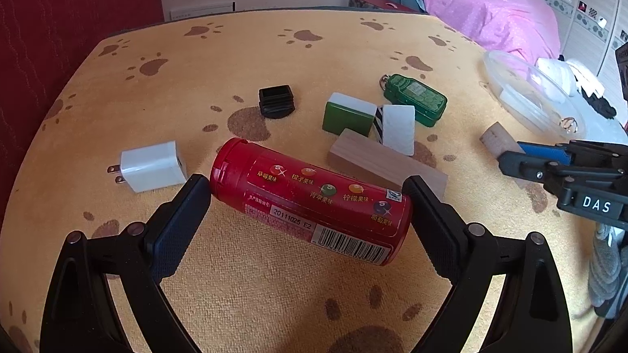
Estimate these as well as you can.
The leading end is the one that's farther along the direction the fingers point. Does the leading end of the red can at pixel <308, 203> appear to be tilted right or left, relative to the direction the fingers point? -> left
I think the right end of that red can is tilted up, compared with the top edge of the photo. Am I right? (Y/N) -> N
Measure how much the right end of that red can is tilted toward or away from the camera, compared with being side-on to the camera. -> toward by 10°
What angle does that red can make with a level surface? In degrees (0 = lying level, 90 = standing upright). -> 0°
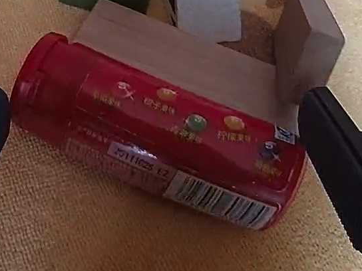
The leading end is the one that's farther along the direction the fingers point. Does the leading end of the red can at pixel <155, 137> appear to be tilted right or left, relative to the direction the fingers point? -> left
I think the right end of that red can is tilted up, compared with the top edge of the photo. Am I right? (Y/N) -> N
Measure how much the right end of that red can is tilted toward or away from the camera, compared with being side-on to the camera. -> away by 1°
